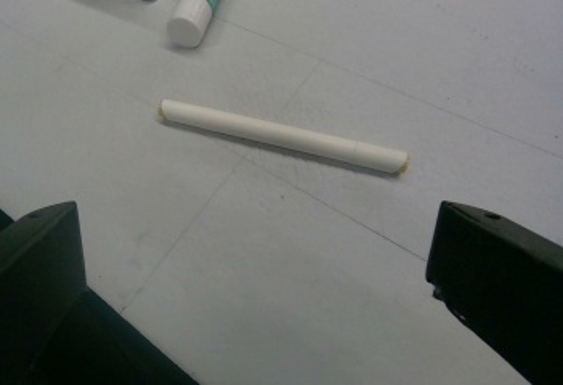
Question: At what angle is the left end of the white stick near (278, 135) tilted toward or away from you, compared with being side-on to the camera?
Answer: 8 deg away

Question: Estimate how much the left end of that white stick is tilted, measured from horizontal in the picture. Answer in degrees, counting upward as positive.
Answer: 13

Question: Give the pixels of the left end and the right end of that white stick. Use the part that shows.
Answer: (159, 108) and (407, 165)

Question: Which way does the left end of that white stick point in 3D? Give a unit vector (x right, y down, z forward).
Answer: (-0.96, -0.26, 0.07)

